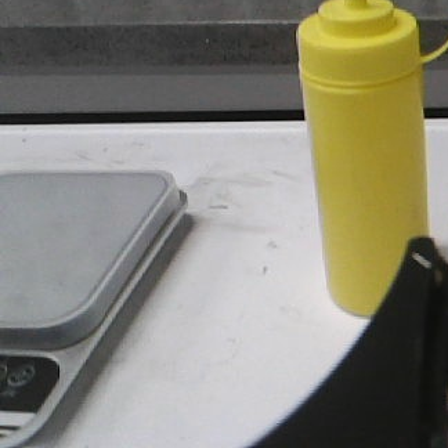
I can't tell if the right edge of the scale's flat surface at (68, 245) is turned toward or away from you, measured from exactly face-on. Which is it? toward
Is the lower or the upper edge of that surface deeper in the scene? upper
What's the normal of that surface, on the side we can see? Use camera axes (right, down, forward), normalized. [-0.17, -0.80, -0.57]
